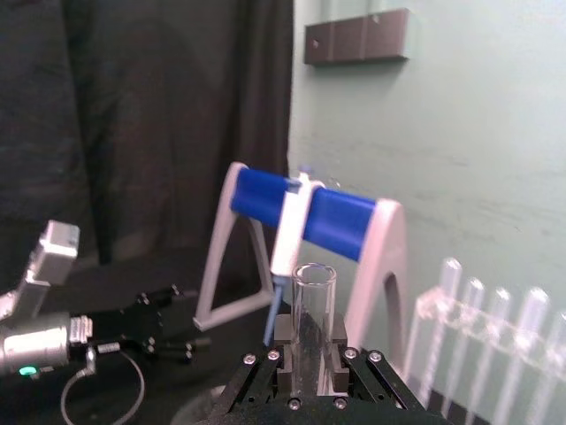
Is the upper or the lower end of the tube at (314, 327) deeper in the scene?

the lower end

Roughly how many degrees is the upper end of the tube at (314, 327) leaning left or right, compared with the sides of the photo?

right by 3°

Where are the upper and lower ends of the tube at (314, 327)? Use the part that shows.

(317, 263) and (311, 397)

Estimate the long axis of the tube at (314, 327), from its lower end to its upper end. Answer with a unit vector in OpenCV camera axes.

x=0.03, y=-0.99, z=-0.15

